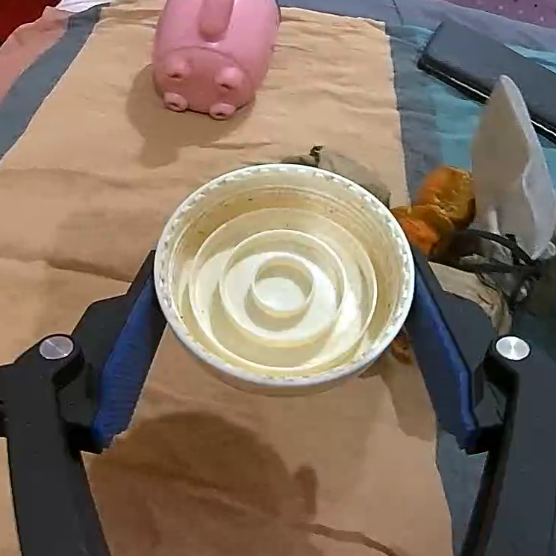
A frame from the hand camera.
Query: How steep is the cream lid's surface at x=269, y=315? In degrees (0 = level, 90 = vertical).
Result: 15 degrees
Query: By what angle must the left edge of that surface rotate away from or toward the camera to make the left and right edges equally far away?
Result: turn it away from the camera by 4 degrees
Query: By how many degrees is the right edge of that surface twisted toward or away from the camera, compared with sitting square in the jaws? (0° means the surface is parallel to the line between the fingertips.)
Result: away by 4 degrees
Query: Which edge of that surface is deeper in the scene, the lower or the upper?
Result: upper
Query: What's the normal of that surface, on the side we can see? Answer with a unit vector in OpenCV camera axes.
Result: x=0.08, y=-0.30, z=-0.95
